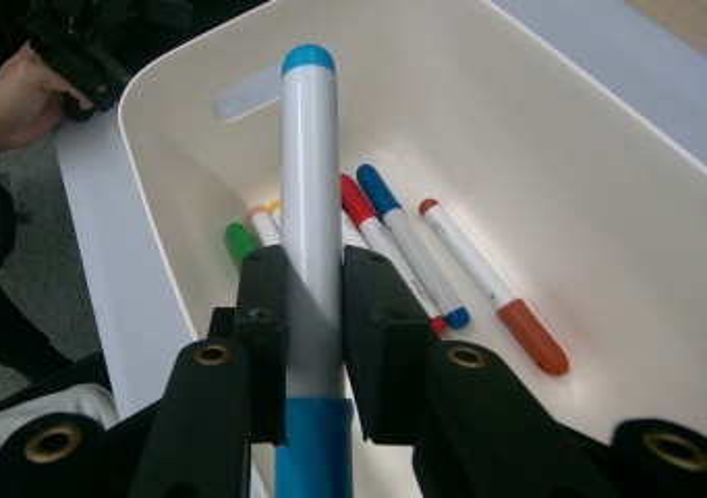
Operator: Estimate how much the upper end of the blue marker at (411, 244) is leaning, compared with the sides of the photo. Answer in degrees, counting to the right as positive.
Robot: -32
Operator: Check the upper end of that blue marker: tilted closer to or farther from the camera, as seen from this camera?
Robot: farther
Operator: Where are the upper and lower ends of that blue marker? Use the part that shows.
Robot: (361, 165) and (463, 326)
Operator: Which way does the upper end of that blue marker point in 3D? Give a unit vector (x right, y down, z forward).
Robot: (-0.46, -0.82, 0.33)
